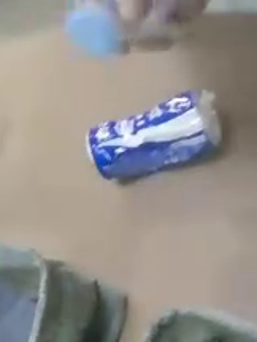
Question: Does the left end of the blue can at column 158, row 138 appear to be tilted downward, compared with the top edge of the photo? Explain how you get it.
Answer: Ends: left column 93, row 162; right column 222, row 117
Result: yes

